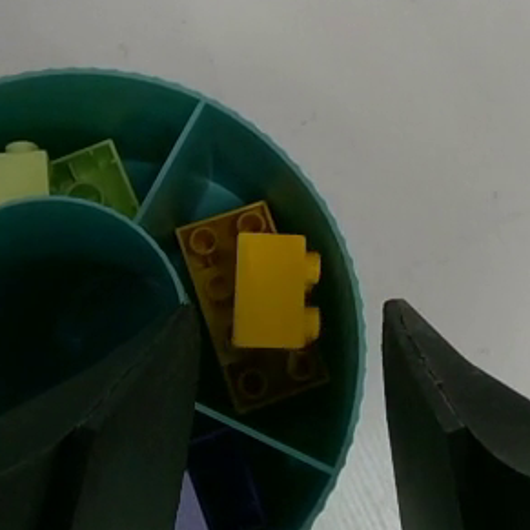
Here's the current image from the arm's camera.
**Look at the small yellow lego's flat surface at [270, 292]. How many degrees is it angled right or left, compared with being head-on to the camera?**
right by 5 degrees

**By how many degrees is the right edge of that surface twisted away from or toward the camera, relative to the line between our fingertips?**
away by 9 degrees

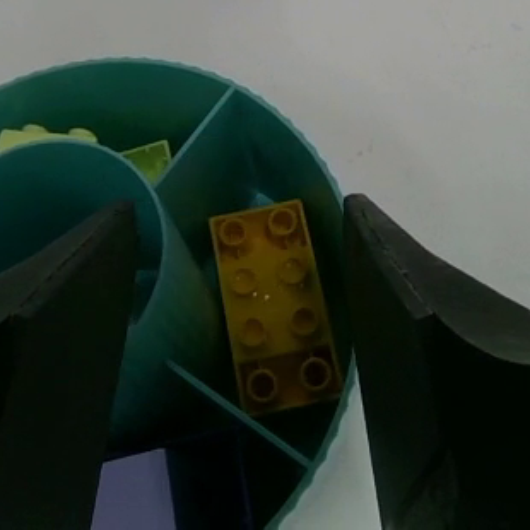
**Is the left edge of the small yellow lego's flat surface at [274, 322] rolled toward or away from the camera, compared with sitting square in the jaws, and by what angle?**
away by 9 degrees

